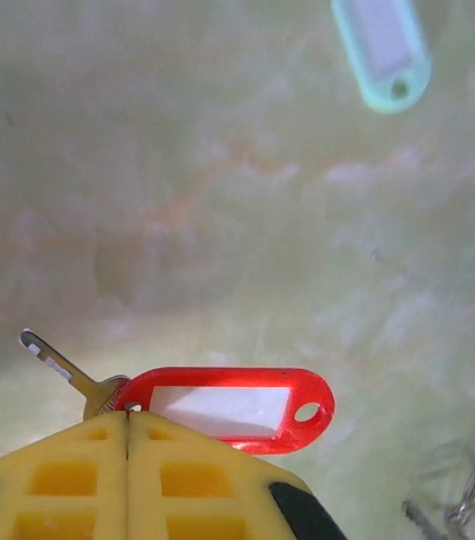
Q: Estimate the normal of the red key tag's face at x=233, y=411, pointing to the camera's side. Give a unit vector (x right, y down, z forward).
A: (0.30, 0.27, -0.91)
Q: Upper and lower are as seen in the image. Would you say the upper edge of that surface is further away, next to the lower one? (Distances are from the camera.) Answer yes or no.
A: No.
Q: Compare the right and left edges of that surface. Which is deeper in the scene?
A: Right.
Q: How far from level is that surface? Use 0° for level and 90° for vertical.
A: 12 deg.
